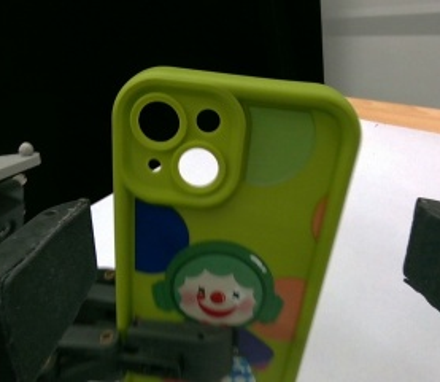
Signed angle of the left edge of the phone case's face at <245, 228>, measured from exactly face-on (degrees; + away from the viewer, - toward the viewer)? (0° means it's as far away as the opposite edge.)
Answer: 1
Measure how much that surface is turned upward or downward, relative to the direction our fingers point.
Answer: 5° down
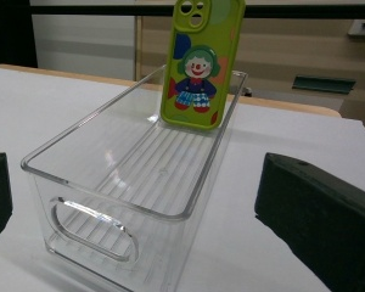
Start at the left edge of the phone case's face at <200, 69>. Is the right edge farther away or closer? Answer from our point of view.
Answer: closer
